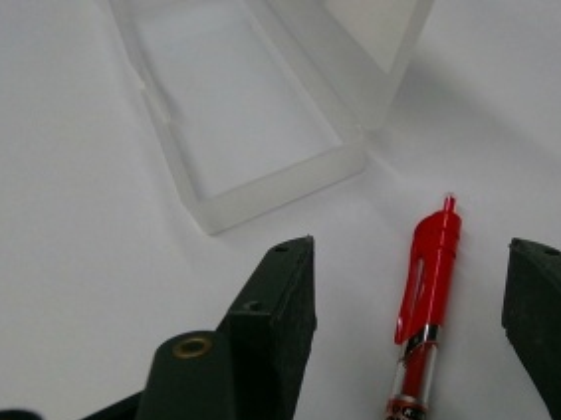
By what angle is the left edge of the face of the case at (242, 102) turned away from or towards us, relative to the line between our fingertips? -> 3° away
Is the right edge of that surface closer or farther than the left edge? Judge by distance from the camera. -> Closer
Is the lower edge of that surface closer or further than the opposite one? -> Closer
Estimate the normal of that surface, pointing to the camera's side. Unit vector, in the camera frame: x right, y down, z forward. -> x=-0.21, y=-0.58, z=-0.79
